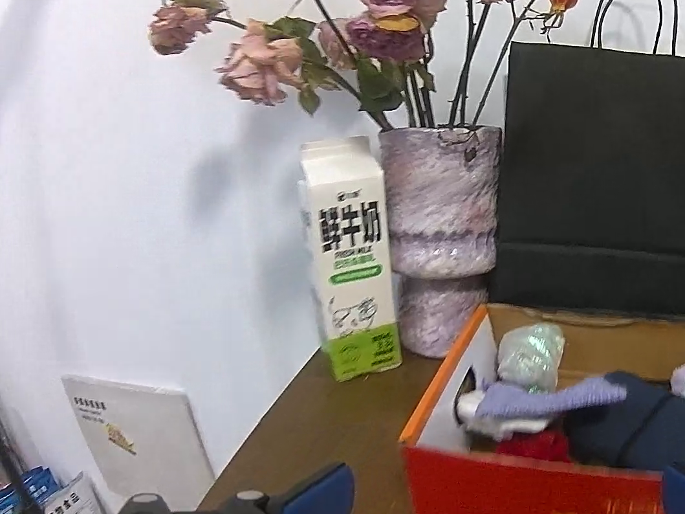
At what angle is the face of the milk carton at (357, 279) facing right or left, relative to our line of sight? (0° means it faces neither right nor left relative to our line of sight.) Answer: Right by 16°.
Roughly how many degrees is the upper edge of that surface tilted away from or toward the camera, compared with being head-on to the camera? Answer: Toward the camera by 15°.
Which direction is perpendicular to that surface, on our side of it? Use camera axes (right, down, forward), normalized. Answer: (0.24, 0.21, -0.95)
